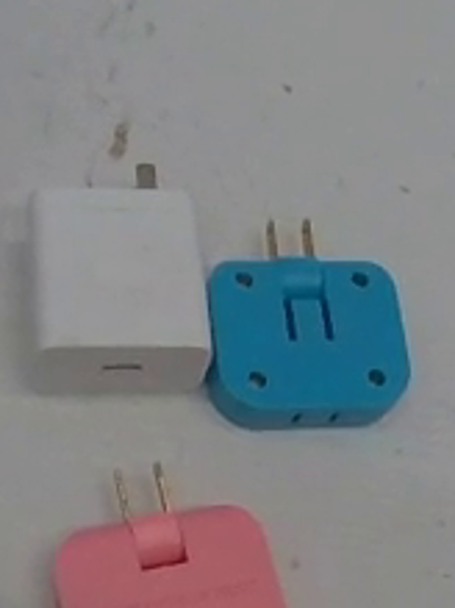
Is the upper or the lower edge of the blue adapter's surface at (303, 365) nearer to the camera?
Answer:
lower
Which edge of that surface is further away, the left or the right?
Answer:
right
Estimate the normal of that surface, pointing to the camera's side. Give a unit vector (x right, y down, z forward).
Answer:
(0.21, -0.50, -0.84)
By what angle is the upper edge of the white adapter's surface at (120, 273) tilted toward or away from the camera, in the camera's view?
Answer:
32° away
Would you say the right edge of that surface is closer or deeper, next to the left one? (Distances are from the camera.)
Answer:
deeper
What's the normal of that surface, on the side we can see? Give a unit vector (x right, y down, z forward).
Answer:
(0.22, -0.50, -0.84)
